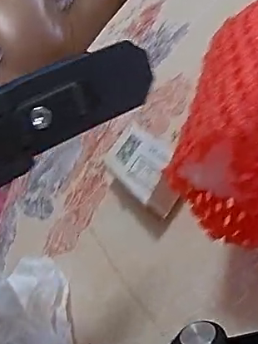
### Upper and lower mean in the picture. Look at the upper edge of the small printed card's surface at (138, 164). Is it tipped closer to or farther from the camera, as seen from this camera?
farther from the camera

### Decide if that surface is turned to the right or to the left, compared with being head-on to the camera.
to the left

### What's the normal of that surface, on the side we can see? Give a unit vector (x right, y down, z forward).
(-0.67, -0.55, -0.50)

